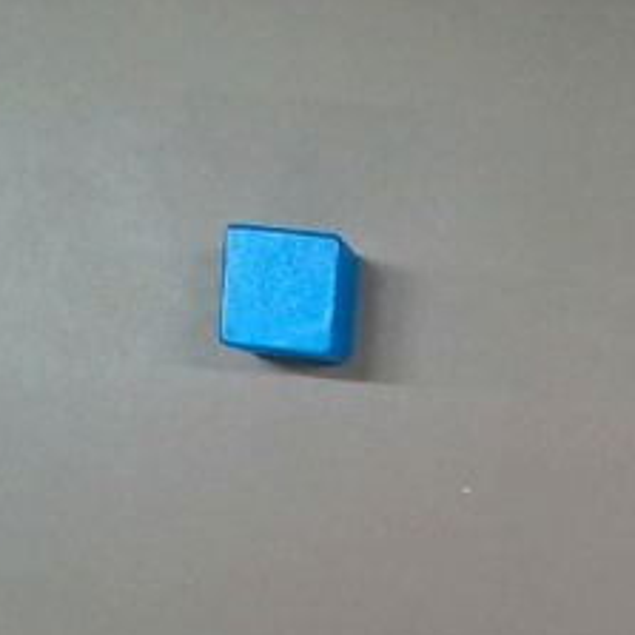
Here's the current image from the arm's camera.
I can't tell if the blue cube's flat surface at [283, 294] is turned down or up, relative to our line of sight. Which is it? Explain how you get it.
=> Normal (right, down, forward): x=-0.15, y=-0.12, z=-0.98
Result: Up
